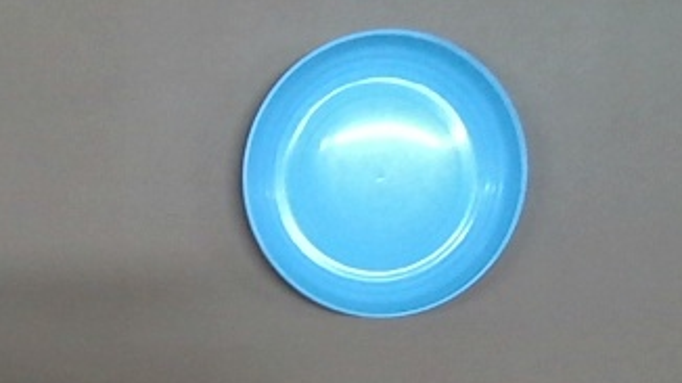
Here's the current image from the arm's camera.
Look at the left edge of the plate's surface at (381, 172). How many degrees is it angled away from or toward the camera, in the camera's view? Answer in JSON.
{"direction": "toward", "degrees": 7}

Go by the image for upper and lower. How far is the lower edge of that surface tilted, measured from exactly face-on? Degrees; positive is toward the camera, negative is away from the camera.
-1

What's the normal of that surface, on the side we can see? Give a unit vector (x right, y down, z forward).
(0.08, 0.04, -1.00)

